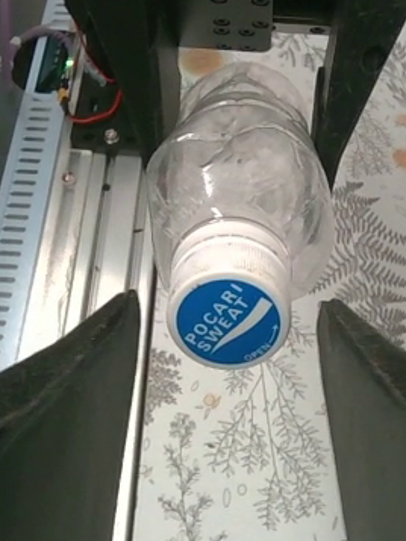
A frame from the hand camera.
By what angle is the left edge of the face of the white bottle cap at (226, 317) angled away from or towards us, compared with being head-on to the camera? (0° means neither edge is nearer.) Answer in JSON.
{"direction": "none", "degrees": 0}

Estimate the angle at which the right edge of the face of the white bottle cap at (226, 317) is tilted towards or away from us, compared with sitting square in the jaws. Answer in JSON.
{"direction": "away", "degrees": 1}

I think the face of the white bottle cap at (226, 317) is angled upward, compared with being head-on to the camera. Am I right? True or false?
False

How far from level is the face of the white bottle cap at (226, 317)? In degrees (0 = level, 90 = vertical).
54°

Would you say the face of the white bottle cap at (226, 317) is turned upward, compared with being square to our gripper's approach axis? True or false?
True

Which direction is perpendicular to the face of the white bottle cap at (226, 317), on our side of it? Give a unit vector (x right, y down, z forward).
x=-0.04, y=0.49, z=-0.87

